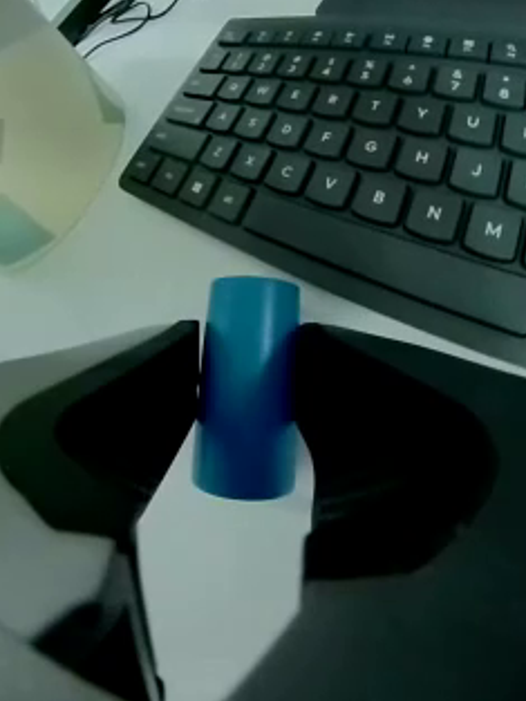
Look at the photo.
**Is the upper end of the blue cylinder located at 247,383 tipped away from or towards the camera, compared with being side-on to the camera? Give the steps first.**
Ends: upper 251,275; lower 244,500
Axis, lower to upper (right, down, forward): [0.03, -0.99, -0.14]
Result: Towards.

